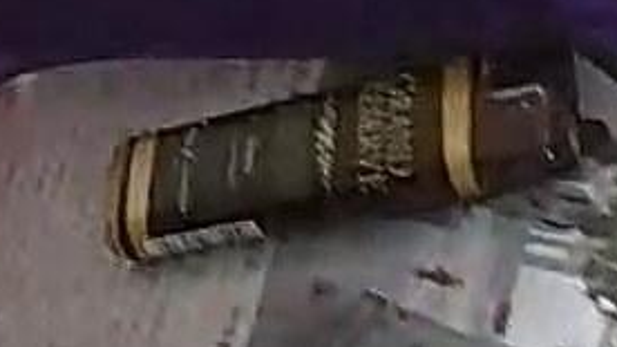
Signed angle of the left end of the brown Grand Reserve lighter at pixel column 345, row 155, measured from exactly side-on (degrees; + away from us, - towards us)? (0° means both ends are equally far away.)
20
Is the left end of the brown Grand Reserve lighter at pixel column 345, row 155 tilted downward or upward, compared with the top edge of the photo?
Down.
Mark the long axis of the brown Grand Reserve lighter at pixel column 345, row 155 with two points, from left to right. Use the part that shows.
column 103, row 203 and column 589, row 110
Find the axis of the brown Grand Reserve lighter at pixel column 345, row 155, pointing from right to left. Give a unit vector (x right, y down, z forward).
x=-0.92, y=0.17, z=0.36
